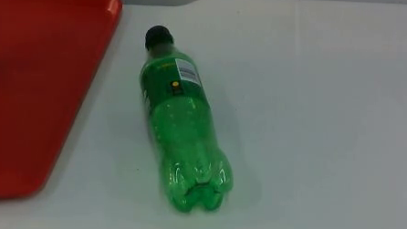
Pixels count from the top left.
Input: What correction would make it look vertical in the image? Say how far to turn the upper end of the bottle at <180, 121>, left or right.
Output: turn it 15° right
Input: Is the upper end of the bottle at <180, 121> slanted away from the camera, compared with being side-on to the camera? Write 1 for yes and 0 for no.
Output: 1
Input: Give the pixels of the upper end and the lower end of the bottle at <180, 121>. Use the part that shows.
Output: <155, 26> and <204, 211>
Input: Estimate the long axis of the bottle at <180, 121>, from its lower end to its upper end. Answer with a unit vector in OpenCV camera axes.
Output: [-0.23, -0.73, 0.64]
